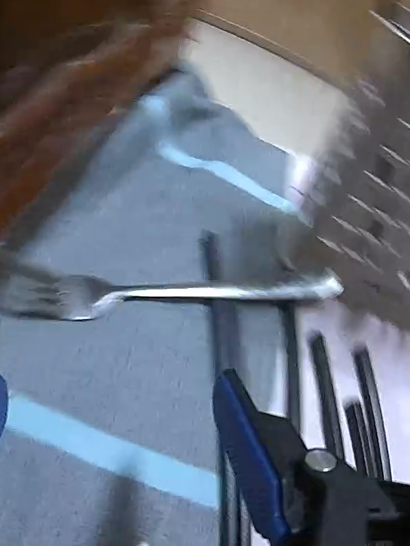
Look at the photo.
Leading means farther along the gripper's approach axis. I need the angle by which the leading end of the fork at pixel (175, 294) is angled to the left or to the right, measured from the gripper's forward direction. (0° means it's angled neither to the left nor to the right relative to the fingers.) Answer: to the right by 75°
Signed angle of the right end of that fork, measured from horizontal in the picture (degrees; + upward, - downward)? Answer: 2
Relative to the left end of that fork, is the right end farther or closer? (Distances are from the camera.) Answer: farther
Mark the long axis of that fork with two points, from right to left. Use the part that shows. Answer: (342, 287) and (7, 298)
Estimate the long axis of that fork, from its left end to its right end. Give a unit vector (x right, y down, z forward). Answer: [0.87, -0.01, 0.48]
